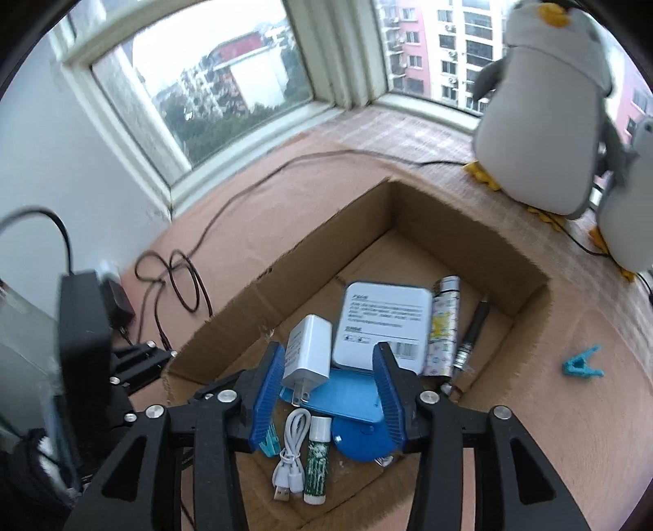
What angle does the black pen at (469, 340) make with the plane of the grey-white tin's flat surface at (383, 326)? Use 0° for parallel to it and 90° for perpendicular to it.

6 degrees

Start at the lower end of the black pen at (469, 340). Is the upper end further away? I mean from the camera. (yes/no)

yes

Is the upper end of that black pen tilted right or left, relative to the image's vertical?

right

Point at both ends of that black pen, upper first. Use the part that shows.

(486, 299) and (450, 380)

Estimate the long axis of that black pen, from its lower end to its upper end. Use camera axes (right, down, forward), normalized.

[0.58, -0.73, 0.36]

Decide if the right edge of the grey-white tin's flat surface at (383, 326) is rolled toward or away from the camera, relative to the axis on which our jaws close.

toward

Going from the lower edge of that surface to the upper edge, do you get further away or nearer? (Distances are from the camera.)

further away

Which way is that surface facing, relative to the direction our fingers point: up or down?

up

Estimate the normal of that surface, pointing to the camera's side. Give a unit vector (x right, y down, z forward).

[-0.28, -0.49, -0.82]

